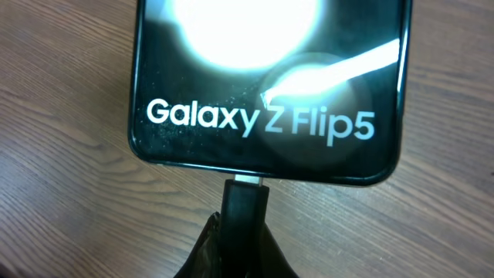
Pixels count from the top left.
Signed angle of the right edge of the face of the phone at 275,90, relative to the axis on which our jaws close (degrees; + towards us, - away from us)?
6
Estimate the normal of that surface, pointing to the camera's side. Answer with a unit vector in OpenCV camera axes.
x=-0.11, y=0.06, z=-0.99
